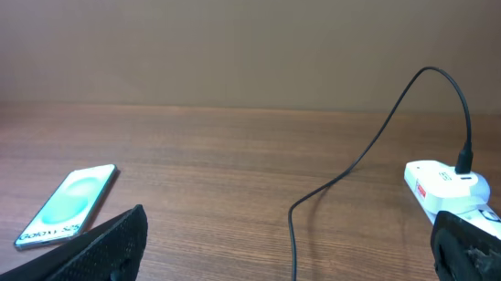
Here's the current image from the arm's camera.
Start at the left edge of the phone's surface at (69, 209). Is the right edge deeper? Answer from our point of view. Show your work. Normal (right, down, forward): (-0.14, -0.86, -0.48)
Result: nope
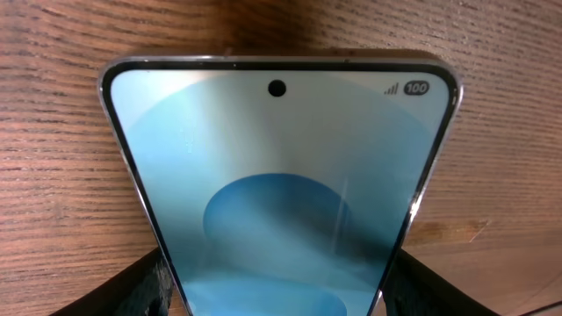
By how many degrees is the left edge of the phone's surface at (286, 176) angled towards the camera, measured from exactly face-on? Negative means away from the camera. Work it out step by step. Normal (right, down, forward): (0.01, 0.54, -0.84)
Result: 2
